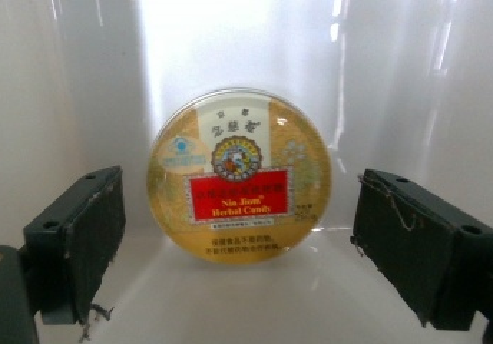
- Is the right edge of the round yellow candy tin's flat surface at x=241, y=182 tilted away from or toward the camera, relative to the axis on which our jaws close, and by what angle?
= toward the camera by 1 degree
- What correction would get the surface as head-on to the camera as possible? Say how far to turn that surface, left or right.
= turn it left by 5 degrees
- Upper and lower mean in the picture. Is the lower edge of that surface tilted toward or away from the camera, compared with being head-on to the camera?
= away from the camera
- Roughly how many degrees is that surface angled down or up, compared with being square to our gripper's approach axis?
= down by 2 degrees
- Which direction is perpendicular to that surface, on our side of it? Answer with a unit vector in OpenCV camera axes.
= x=0.10, y=0.34, z=-0.94
